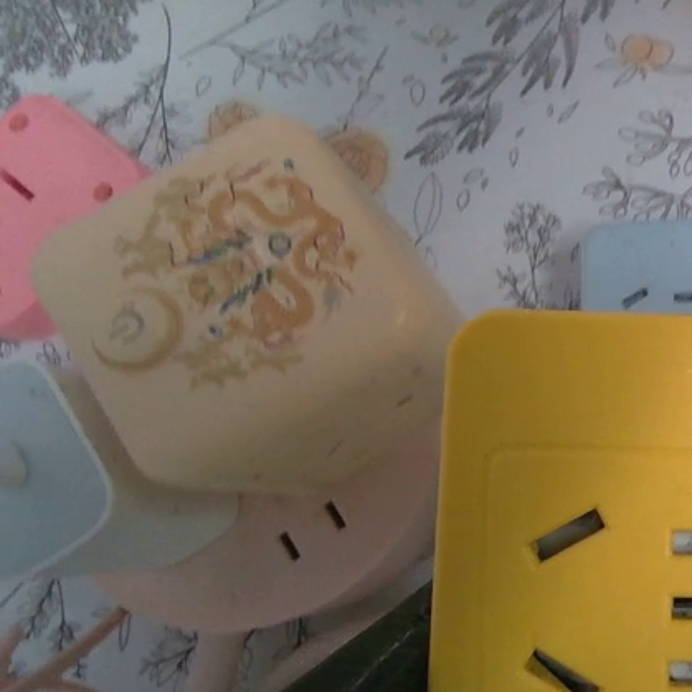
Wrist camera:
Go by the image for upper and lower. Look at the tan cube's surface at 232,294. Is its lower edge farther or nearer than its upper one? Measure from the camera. nearer
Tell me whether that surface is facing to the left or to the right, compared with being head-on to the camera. left
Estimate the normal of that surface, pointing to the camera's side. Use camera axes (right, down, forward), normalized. x=-0.37, y=-0.22, z=-0.90
